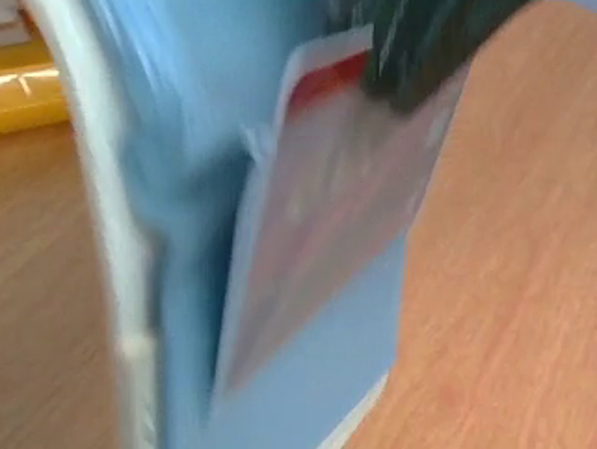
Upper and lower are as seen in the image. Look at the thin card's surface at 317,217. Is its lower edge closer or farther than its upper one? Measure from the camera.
farther
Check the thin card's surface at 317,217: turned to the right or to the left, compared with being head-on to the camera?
right
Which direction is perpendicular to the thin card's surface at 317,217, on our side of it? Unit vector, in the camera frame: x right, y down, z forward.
(0.83, 0.44, -0.35)
